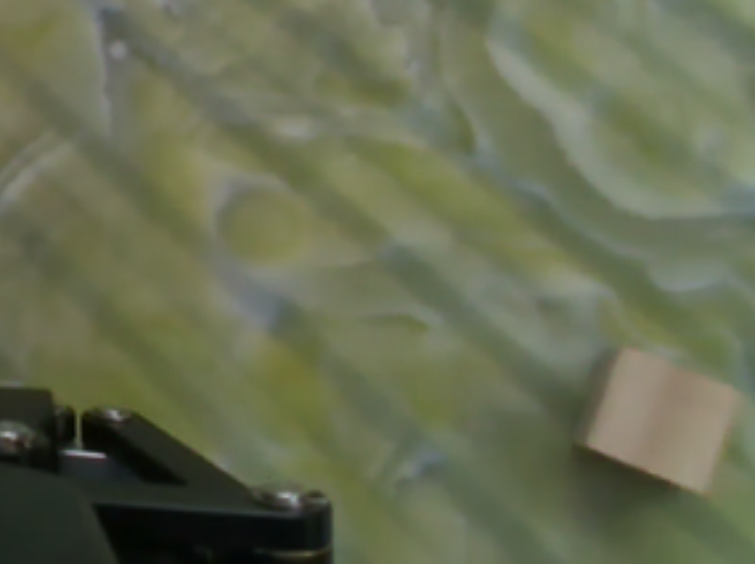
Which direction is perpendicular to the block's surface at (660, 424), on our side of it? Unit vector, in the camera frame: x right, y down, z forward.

(0.02, -0.14, -0.99)

